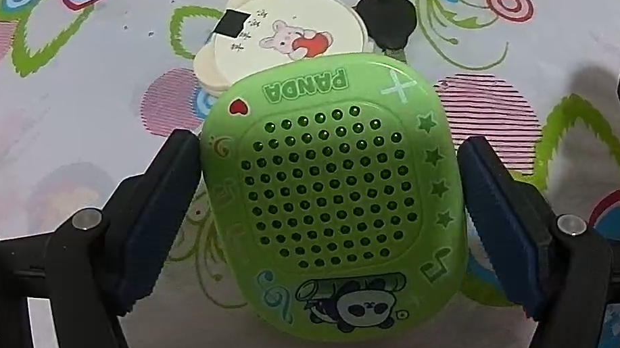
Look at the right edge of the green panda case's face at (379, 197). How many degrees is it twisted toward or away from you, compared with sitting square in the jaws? 8° toward me
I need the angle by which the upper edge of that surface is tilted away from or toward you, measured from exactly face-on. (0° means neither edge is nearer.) 11° toward me
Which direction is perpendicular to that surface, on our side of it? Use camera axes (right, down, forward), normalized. (-0.17, 0.13, -0.98)
